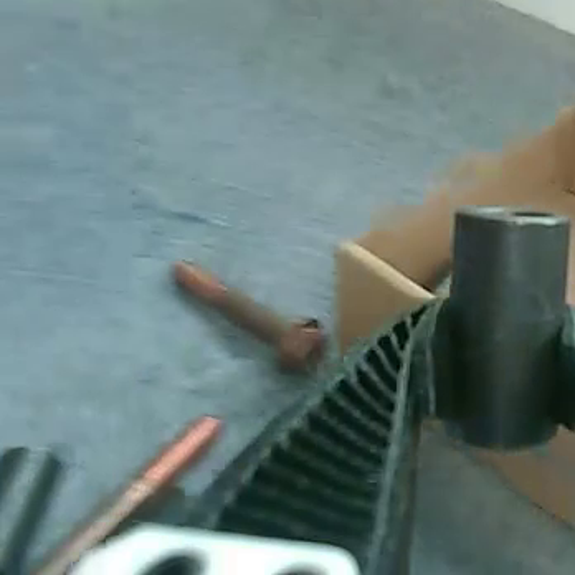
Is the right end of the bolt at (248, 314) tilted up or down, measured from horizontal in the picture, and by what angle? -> down by 32°
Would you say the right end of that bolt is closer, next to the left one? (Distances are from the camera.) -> yes
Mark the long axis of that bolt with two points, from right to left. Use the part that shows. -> (320, 358) and (172, 266)
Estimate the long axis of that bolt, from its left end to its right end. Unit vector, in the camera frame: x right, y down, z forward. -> x=0.67, y=0.42, z=-0.62
